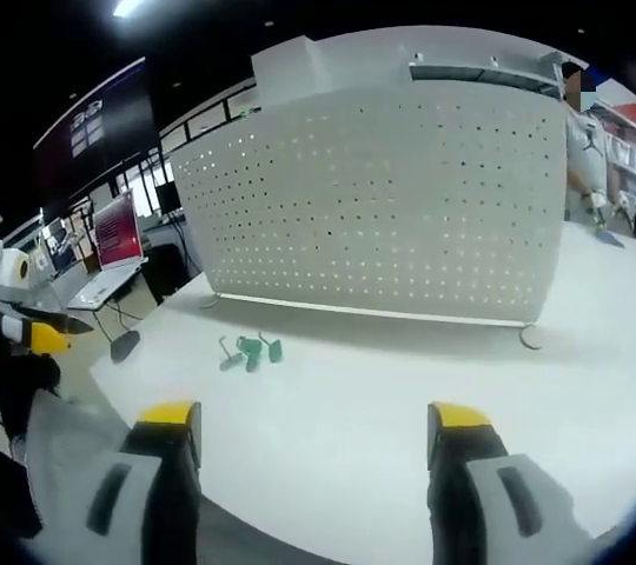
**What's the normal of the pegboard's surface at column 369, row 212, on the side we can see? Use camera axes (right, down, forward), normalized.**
(-0.38, 0.51, -0.77)

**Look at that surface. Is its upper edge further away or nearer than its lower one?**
nearer

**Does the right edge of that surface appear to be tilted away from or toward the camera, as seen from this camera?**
toward the camera

